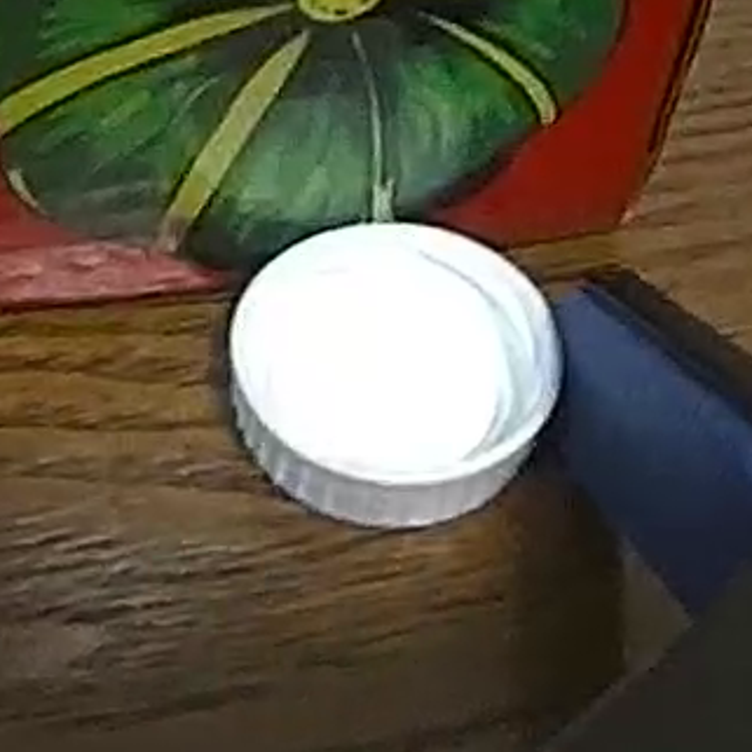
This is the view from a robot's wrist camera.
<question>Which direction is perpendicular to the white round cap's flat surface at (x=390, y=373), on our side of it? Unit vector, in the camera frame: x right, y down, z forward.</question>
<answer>(0.10, -0.46, -0.88)</answer>
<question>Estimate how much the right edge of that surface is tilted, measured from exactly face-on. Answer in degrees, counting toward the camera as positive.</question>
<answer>-7</answer>
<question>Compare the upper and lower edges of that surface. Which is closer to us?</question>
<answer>lower</answer>
